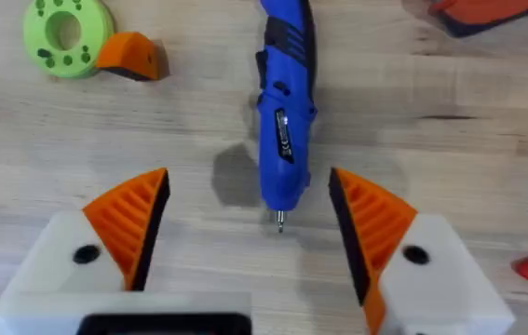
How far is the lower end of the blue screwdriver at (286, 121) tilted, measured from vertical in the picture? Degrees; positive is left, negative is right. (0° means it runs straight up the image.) 2
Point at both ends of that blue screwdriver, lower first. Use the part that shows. (281, 232) and (290, 0)
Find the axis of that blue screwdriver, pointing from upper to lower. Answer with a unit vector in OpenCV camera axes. [-0.04, 1.00, 0.09]
